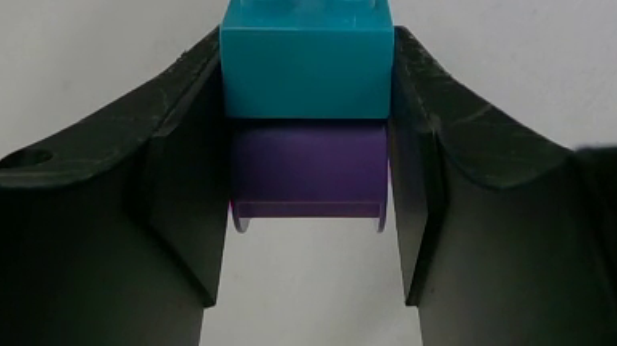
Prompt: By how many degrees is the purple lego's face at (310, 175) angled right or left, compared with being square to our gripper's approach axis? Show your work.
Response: Normal (right, down, forward): (-0.03, 0.61, -0.79)
Fingers: (0.02, -0.93, 0.36)
Result: Right by 1°

